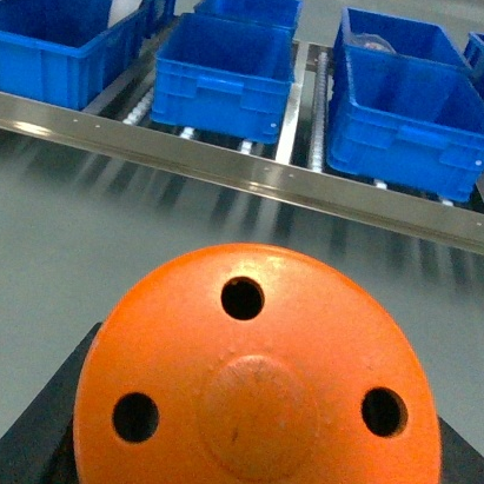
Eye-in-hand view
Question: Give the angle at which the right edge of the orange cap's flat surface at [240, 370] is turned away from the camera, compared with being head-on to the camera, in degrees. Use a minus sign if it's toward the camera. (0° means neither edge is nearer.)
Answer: 4

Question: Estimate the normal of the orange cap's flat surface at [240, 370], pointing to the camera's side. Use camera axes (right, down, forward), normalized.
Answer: x=0.07, y=-0.16, z=-0.99

